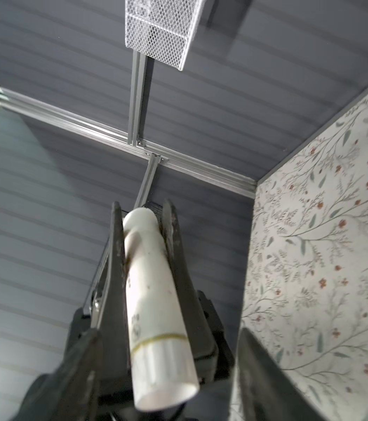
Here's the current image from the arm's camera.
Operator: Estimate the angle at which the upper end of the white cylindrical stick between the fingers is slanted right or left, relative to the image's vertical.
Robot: 8 deg left
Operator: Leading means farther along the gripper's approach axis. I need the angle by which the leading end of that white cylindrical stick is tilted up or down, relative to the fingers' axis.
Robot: 14 deg up
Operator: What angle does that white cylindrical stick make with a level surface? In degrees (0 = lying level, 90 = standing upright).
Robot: 19 deg
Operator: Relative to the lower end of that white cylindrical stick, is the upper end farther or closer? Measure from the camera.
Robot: farther
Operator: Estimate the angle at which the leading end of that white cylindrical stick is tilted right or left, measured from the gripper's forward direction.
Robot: 11 deg left
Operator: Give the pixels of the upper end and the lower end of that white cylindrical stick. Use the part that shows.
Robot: (140, 207) and (167, 407)
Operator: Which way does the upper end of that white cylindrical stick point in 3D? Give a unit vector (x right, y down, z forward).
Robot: x=-0.24, y=-0.66, z=0.71
